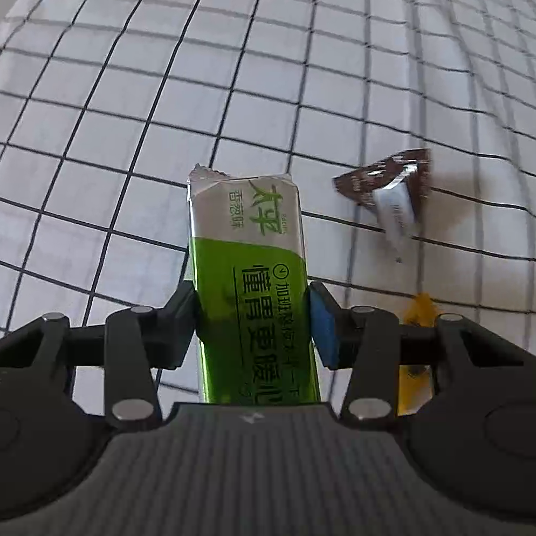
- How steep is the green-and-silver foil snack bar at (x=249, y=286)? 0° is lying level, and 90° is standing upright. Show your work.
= Ends: lower (x=264, y=411); upper (x=234, y=159)
Axis, upper to lower (right, down, forward): [0.12, 0.98, -0.12]
Up: [0.14, -0.20, -0.97]
Result: 4°
